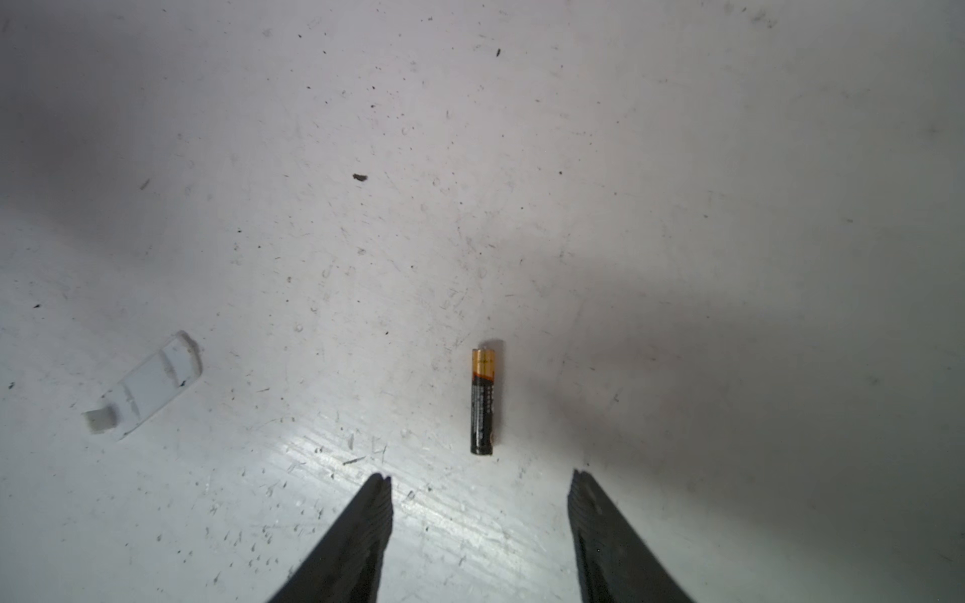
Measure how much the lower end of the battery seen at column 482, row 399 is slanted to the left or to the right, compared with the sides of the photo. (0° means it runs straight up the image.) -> 2 degrees to the left
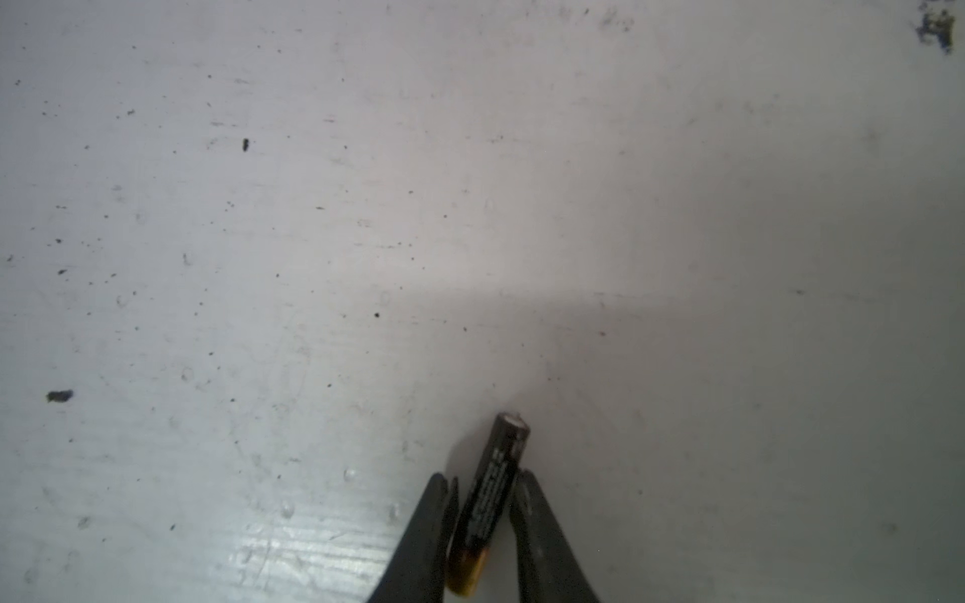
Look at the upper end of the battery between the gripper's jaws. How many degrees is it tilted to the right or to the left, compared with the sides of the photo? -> 20 degrees to the right
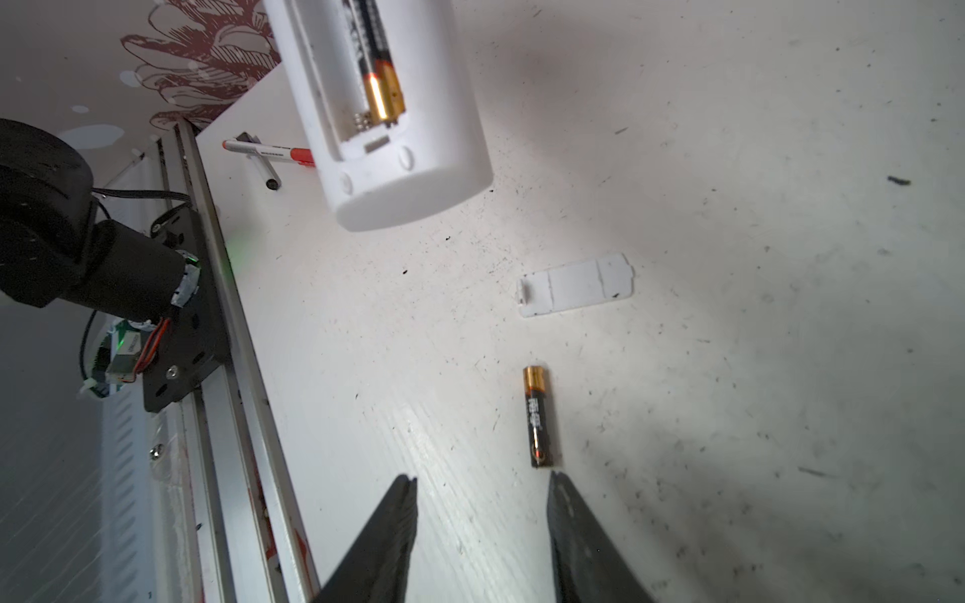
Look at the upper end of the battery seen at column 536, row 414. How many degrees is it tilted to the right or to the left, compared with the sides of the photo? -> 4 degrees to the left
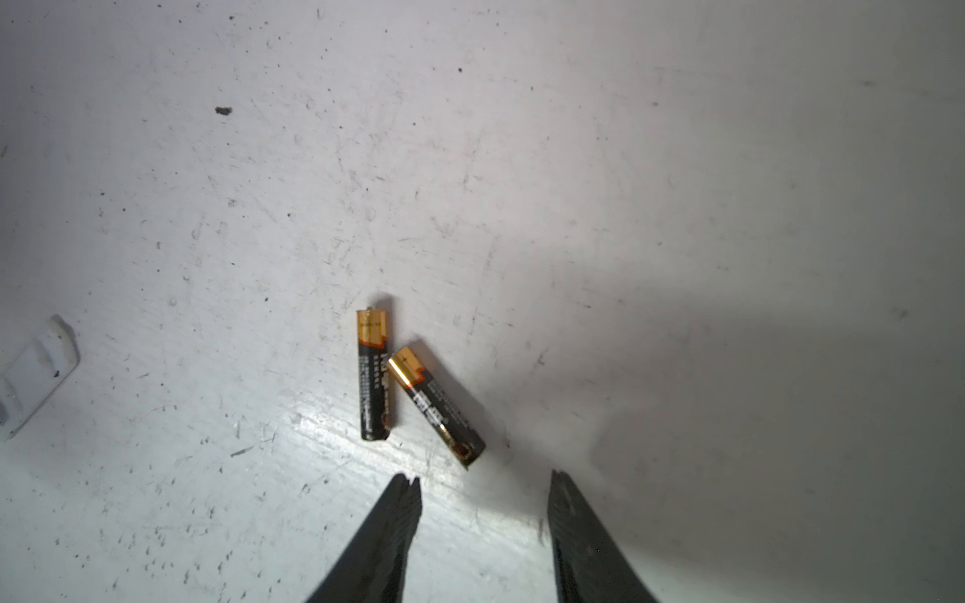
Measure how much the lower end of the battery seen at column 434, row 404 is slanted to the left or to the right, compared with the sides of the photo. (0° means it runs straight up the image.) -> 38 degrees to the right
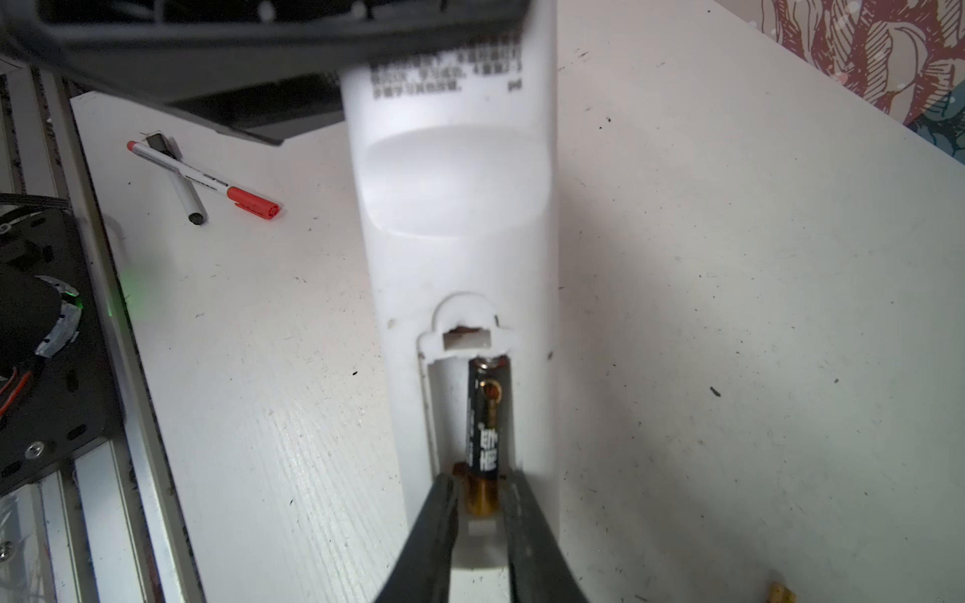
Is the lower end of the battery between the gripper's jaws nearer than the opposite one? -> no
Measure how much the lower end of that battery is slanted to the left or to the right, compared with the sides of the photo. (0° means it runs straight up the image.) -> 3 degrees to the left
